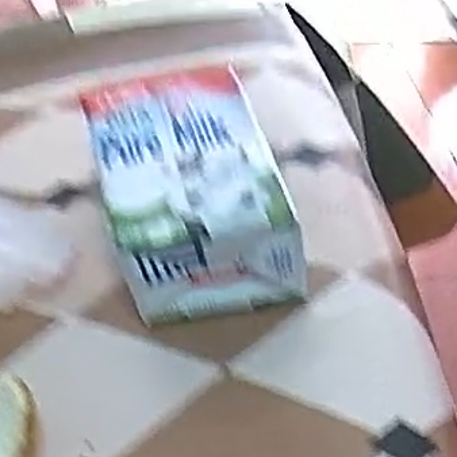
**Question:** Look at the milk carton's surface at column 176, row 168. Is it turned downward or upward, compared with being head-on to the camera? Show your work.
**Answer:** Normal (right, down, forward): (-0.13, -0.72, -0.68)
Result: up

